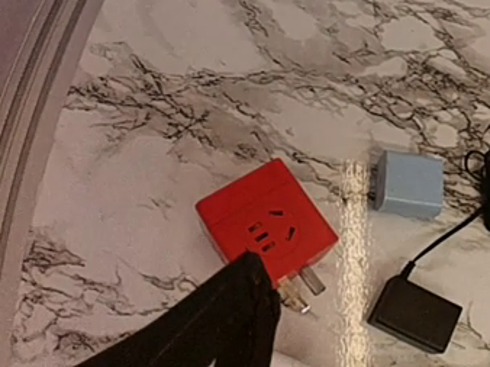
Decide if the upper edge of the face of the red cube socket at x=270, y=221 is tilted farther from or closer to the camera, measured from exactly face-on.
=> Farther from the camera.
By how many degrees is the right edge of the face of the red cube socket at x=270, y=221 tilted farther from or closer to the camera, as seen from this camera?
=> 2 degrees farther from the camera.
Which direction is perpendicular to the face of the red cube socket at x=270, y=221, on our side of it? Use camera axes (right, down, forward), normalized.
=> (0.00, -0.34, -0.94)
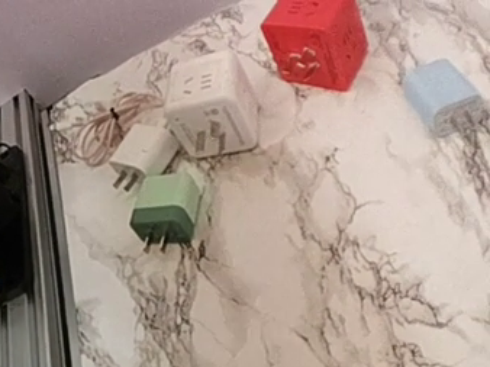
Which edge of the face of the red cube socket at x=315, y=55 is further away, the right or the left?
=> The left edge.
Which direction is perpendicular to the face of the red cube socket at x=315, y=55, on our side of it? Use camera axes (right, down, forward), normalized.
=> (-0.50, 0.74, -0.46)
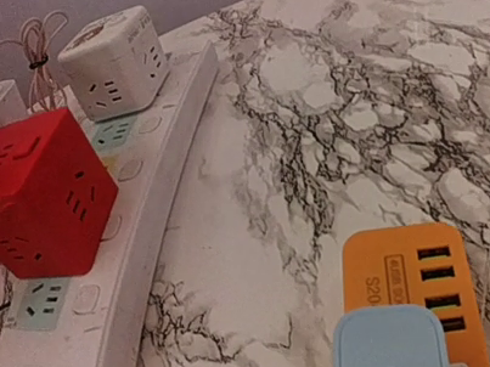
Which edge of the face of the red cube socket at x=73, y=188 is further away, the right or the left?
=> The right edge.
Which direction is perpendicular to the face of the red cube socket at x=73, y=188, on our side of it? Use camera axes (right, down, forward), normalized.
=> (0.95, -0.11, -0.29)
